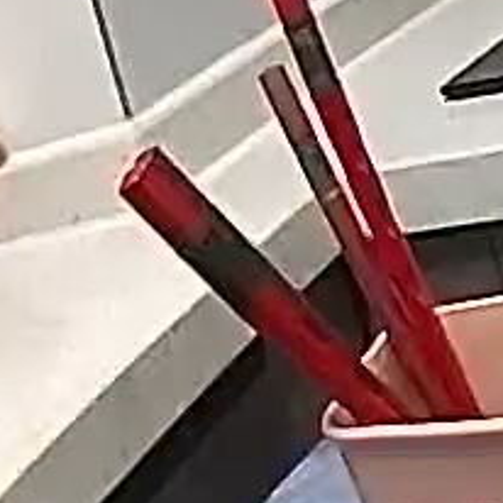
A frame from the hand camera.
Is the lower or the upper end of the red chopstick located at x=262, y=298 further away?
the lower end
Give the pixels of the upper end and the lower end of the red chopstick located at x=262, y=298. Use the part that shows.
x=130, y=163 and x=398, y=432
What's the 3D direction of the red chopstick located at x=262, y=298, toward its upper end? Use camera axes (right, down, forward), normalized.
(-0.64, -0.63, -0.44)
